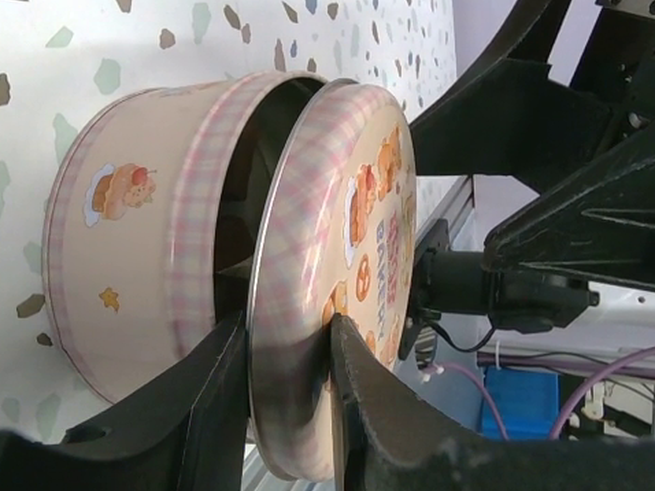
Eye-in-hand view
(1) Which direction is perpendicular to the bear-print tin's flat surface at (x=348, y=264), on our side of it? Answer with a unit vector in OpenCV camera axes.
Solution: [0.91, 0.15, -0.38]
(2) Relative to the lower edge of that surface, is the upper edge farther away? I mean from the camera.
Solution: No.
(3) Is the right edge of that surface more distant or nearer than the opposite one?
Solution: More distant.
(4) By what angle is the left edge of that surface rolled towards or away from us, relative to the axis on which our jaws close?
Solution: 64 deg towards us.
